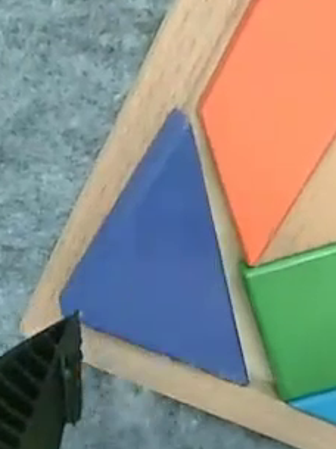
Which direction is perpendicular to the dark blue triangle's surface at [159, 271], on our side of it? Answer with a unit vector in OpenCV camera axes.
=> (0.07, 0.36, -0.93)
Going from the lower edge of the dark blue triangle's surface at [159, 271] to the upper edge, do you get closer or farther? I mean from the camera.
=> Closer.
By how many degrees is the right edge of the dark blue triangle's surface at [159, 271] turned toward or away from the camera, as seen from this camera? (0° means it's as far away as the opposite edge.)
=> 4 degrees away.
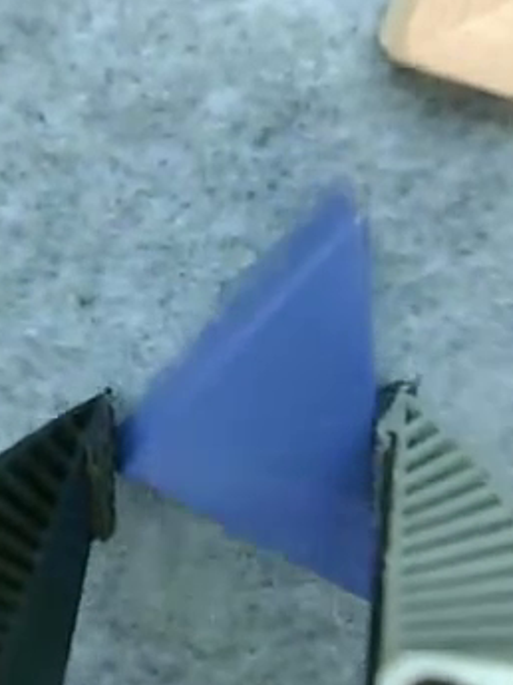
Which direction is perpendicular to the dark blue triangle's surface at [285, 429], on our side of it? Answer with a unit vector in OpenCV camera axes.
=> (0.10, 0.53, -0.84)
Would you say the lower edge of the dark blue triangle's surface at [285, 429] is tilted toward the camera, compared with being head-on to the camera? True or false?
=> False.
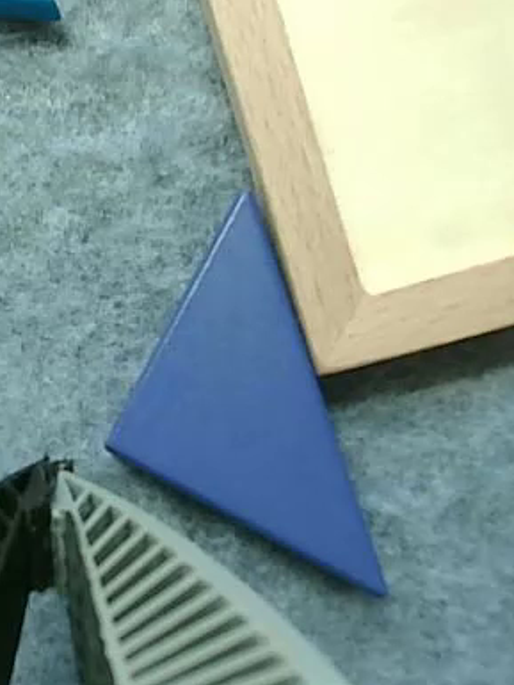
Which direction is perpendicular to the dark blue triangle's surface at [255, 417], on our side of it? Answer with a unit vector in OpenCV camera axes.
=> (0.06, -0.11, -0.99)
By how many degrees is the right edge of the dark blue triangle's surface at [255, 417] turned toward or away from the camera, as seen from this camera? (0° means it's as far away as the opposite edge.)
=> 3 degrees away.
